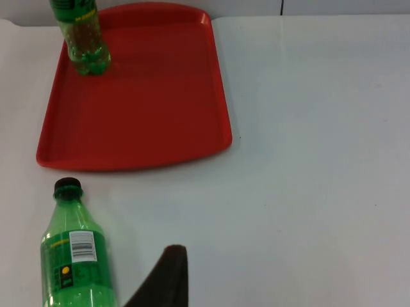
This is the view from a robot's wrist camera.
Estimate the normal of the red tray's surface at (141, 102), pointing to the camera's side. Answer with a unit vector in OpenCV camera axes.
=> [-0.05, -0.66, -0.75]
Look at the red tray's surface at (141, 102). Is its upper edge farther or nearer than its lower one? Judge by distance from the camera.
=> farther
